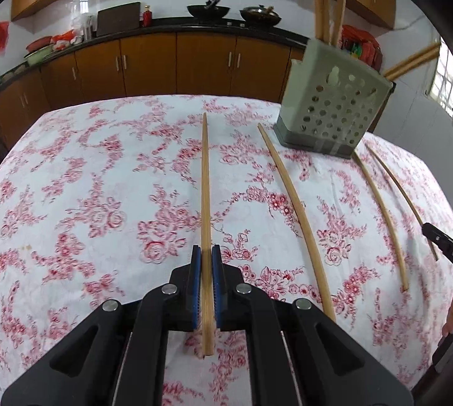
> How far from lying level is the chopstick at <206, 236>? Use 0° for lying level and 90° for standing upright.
1°
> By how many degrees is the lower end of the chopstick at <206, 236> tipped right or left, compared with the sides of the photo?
right by 1°
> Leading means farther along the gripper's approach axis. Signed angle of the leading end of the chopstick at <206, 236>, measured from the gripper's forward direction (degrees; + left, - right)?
1
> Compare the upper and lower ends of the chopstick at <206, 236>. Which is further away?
upper
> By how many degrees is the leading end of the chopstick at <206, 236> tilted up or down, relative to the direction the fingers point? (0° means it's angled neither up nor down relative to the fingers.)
up by 37°
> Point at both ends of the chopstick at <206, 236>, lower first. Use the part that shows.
<207, 357> and <204, 112>
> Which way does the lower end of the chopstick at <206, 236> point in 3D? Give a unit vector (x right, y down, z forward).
x=0.08, y=0.79, z=-0.61
